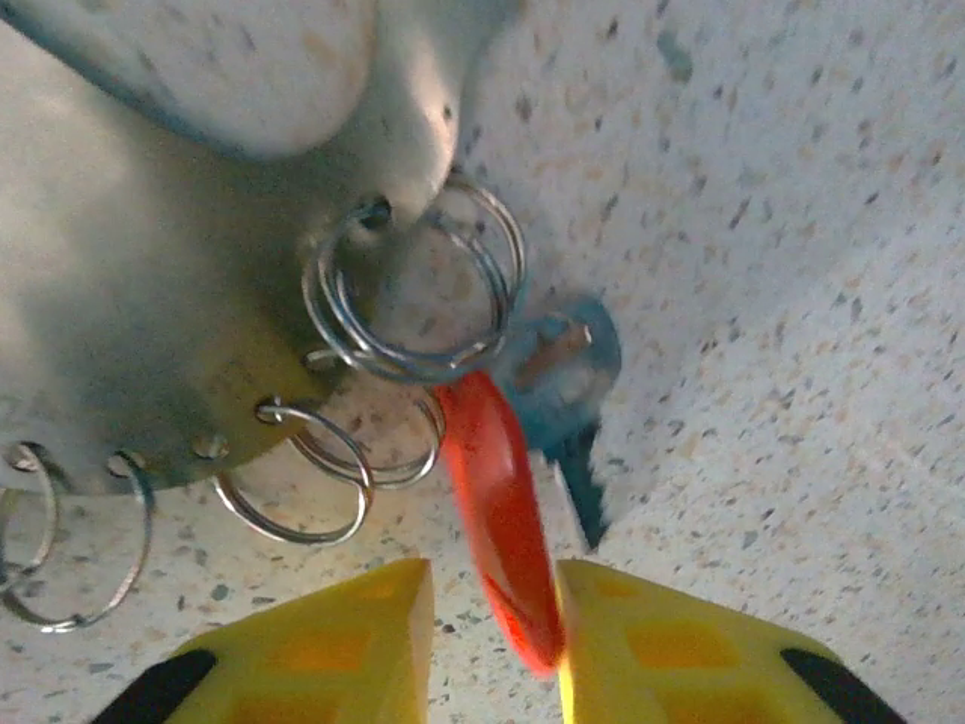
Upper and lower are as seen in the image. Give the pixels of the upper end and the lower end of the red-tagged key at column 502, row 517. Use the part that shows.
column 464, row 375 and column 546, row 675
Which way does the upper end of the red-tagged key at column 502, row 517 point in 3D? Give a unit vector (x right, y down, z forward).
(-0.26, -0.96, -0.08)
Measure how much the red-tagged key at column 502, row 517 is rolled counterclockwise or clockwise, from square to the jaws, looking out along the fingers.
15° CCW.
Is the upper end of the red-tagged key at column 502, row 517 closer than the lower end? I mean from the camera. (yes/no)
Yes.
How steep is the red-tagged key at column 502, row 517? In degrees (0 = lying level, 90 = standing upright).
26°.
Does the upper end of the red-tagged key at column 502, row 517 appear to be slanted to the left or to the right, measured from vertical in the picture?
Left.
